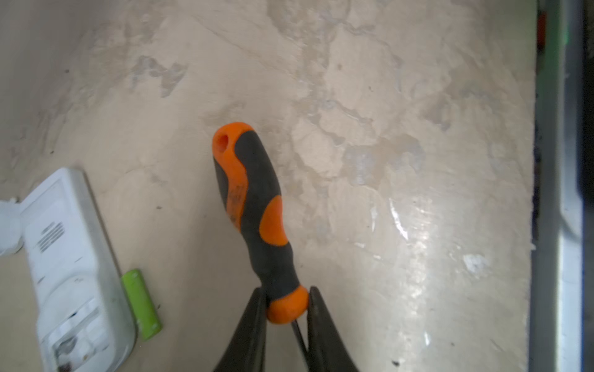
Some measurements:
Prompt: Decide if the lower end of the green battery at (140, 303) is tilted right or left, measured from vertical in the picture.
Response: right

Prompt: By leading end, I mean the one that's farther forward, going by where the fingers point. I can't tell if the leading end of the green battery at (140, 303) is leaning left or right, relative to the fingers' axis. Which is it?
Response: left

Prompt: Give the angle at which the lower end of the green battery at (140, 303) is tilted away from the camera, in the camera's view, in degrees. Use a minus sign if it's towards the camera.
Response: -11

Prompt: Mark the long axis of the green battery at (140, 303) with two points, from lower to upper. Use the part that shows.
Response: (152, 336) and (129, 270)

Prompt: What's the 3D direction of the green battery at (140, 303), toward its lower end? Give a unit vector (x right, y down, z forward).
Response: (0.57, 0.78, -0.24)

